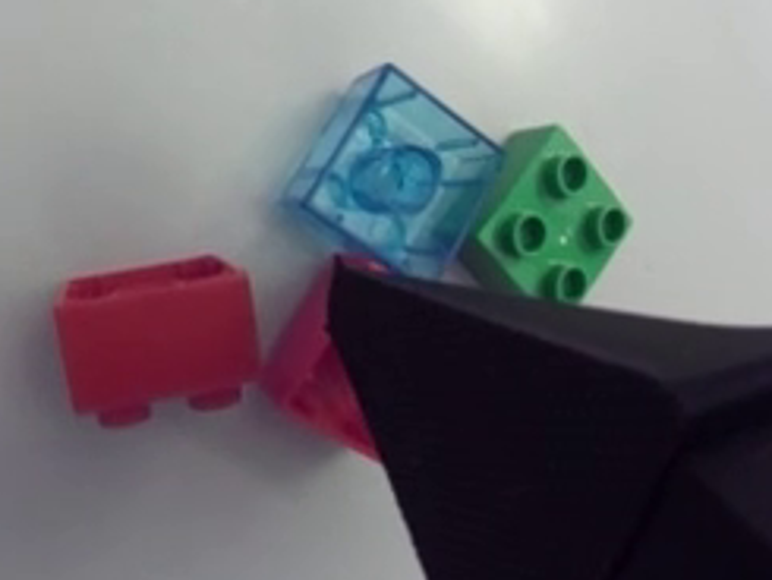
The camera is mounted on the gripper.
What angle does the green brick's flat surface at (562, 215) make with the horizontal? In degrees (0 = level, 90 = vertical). 1°.
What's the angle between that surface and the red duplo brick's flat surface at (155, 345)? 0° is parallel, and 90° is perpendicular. 1°.
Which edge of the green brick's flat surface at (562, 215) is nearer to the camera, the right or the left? Left.
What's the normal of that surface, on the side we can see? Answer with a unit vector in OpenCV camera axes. [0.37, 0.14, -0.92]
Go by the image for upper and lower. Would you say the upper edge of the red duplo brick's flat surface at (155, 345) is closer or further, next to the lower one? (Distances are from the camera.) Closer.
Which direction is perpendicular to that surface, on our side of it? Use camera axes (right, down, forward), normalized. [0.39, 0.14, -0.91]
